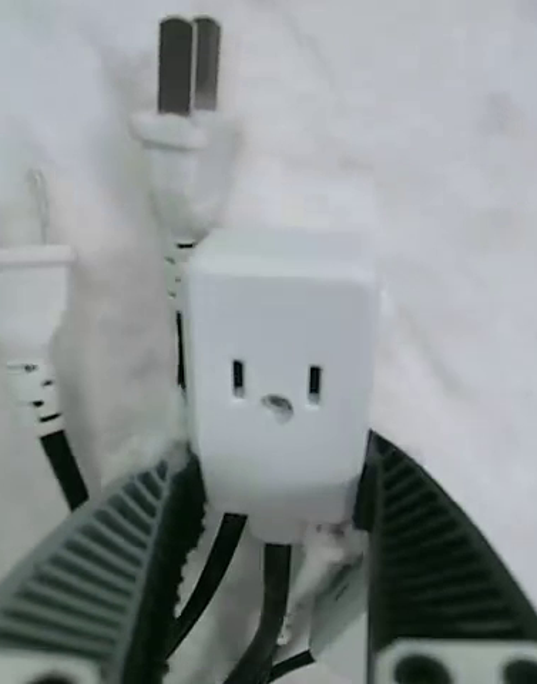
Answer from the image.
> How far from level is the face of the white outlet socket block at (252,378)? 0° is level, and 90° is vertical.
8°
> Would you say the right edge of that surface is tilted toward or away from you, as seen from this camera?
toward me
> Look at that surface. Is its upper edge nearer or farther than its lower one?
nearer
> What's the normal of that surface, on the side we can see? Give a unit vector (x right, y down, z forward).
(-0.14, 0.44, -0.88)
